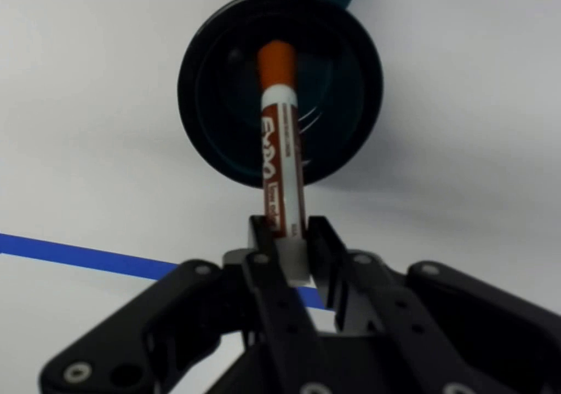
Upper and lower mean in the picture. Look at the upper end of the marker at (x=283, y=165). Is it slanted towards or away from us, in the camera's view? away
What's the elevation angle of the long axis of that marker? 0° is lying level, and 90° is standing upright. 51 deg
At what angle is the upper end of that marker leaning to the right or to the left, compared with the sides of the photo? 4 deg left
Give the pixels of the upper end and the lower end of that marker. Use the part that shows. (x=274, y=40) and (x=292, y=285)
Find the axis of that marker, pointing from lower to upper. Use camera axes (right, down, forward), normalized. (-0.06, -0.92, 0.39)
